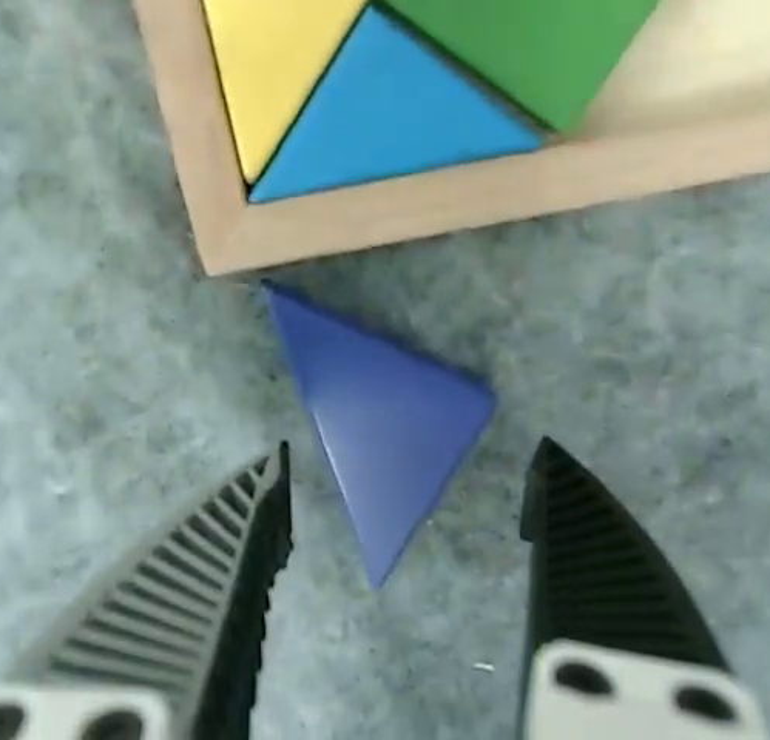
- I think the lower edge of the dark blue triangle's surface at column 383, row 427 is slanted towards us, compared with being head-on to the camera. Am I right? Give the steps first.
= Normal (right, down, forward): [0.04, 0.31, -0.95]
Result: nope
